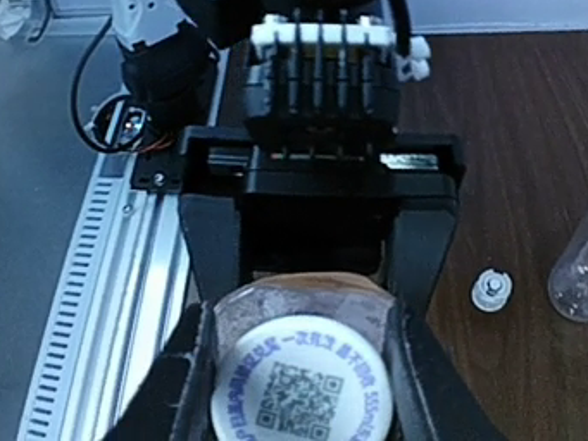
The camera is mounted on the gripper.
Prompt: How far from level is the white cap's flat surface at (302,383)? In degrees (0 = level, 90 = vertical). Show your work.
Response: Normal (right, down, forward): [-0.07, -0.04, -1.00]
Up: [-0.06, -0.51, -0.86]
Result: 29°

